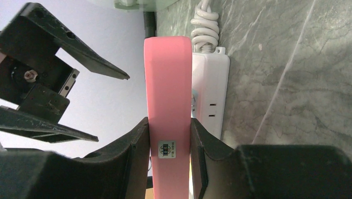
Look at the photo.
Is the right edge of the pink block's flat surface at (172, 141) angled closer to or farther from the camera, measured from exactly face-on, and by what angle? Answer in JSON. {"direction": "farther", "degrees": 2}
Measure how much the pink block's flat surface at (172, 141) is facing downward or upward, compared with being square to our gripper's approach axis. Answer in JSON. {"direction": "up", "degrees": 30}
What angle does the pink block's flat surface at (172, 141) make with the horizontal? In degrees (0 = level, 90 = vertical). 79°
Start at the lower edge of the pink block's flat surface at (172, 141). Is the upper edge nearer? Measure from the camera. yep
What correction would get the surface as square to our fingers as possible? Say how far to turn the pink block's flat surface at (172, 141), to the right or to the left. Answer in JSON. {"turn": "left", "degrees": 4}
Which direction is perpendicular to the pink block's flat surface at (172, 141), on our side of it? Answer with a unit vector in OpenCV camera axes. (0.04, 0.34, -0.94)
